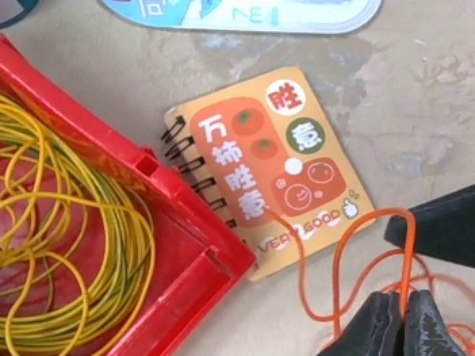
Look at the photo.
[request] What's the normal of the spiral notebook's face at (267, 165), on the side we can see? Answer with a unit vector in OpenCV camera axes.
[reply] (-0.01, -0.25, -0.97)
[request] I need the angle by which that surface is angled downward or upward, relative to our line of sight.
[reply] up by 16°
